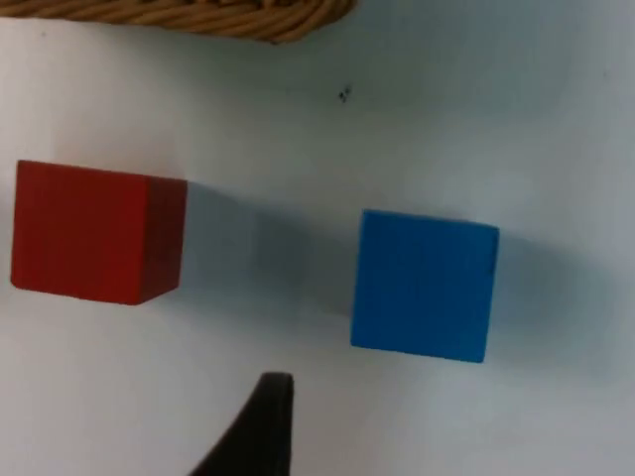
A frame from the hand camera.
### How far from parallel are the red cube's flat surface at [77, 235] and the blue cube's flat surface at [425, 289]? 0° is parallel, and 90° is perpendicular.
1°

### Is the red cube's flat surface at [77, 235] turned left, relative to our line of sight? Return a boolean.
true

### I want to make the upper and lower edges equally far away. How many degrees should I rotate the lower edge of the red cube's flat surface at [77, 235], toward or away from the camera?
turn it 3° toward the camera

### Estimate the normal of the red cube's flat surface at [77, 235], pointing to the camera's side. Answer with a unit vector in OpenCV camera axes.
(-0.09, 0.04, -1.00)

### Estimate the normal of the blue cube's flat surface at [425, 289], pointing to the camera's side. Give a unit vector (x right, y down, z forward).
(-0.08, 0.04, -1.00)

